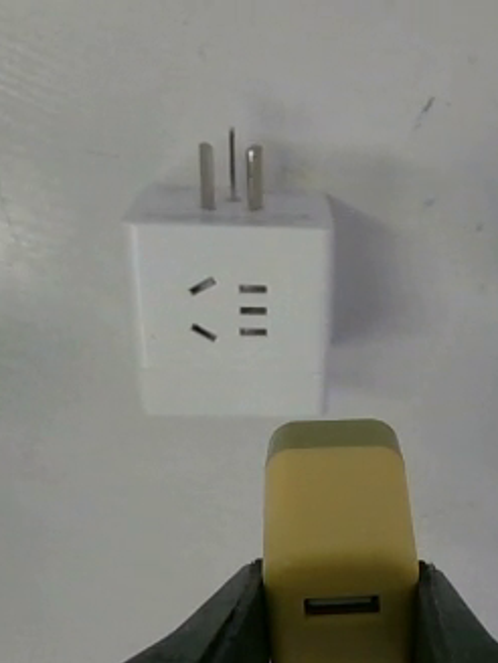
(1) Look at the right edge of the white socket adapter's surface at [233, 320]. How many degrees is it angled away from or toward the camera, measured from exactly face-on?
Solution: Toward by 4°.
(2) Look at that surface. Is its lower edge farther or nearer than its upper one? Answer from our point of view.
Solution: Farther.
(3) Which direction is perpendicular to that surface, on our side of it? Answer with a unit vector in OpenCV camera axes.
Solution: [-0.04, 0.32, -0.94]
